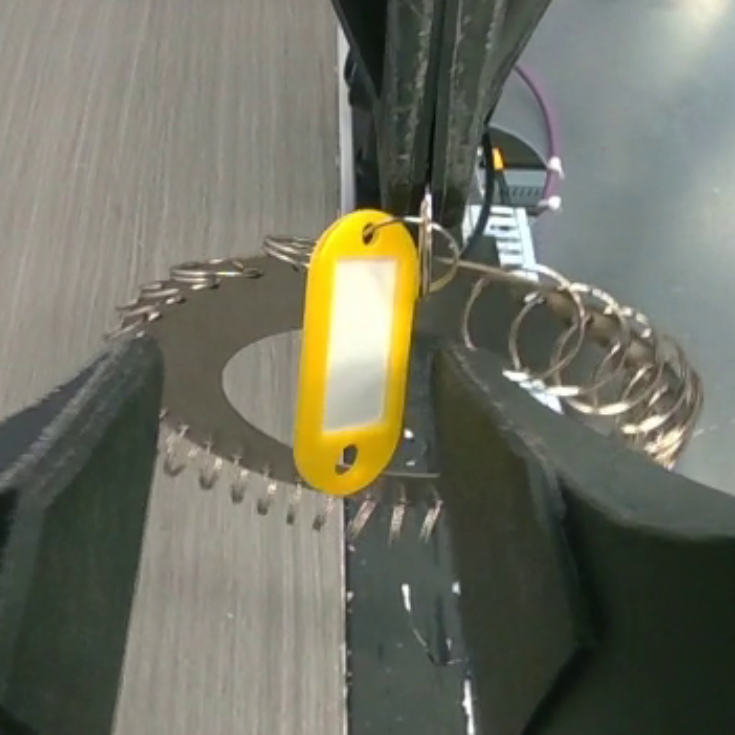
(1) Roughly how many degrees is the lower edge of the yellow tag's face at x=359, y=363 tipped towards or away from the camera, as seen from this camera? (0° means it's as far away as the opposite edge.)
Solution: away by 24 deg
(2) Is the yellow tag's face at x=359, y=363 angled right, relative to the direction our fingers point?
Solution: yes
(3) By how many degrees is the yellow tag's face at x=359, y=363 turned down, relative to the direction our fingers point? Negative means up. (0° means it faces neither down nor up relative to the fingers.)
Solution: -35
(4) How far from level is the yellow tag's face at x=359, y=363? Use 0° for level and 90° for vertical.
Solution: 52 deg
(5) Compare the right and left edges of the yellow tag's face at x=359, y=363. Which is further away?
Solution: right
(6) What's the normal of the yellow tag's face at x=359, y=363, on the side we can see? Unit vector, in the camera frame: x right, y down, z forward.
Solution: (0.44, 0.37, -0.82)
